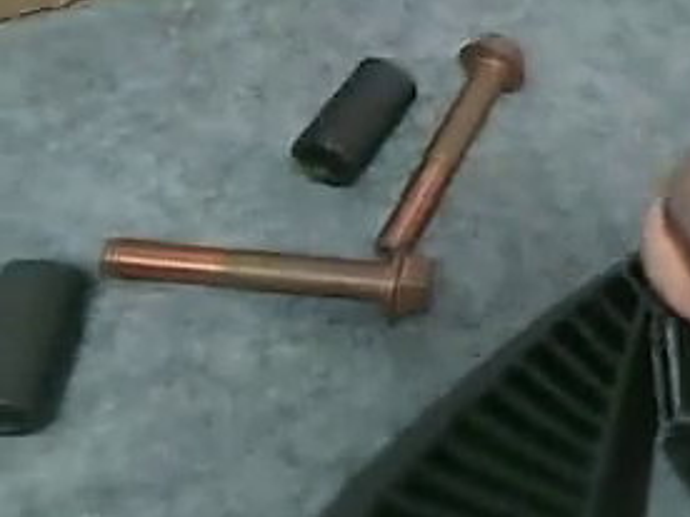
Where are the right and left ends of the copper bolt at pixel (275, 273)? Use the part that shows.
(431, 287) and (103, 257)

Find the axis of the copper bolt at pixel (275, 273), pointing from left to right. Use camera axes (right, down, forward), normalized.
x=0.98, y=0.13, z=-0.16

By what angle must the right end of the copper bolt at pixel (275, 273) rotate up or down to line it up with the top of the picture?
Turn it 5 deg up

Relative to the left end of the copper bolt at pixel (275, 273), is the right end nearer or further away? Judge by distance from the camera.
Nearer

